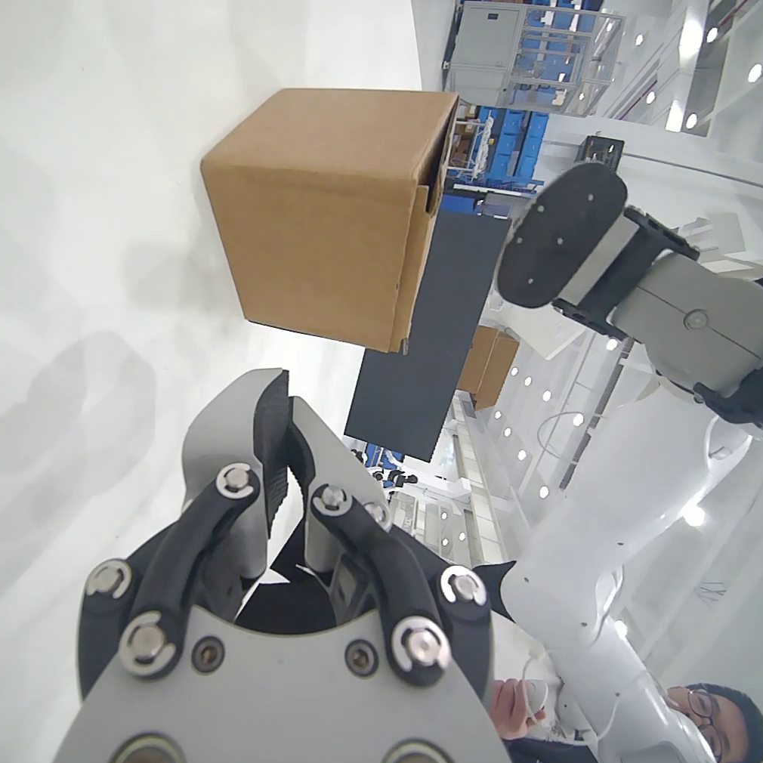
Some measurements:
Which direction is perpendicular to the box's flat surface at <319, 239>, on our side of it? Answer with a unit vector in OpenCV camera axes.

x=-0.26, y=0.77, z=-0.58

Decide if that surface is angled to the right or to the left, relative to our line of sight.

To the left

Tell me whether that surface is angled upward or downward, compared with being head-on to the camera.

Downward

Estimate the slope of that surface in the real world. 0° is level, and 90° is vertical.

90°

